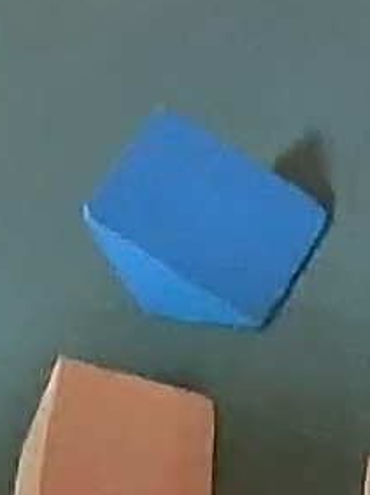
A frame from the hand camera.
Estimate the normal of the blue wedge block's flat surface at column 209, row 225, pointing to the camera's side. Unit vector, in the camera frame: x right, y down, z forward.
[0.25, -0.44, -0.86]

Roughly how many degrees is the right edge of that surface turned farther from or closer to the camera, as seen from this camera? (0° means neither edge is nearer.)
18° farther from the camera.

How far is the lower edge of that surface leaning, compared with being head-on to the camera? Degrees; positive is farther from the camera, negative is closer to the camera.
-28

